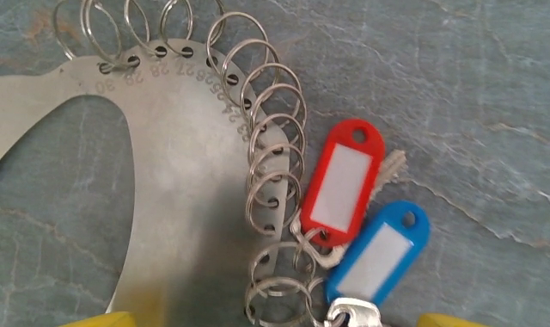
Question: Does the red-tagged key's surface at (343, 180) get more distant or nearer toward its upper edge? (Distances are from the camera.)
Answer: More distant

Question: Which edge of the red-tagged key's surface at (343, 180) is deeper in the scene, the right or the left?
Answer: The right edge

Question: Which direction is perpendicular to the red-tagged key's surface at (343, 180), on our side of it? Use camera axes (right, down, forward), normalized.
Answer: x=0.07, y=-0.24, z=-0.97

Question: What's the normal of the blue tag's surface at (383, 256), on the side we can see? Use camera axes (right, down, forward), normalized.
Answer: x=0.00, y=0.05, z=-1.00

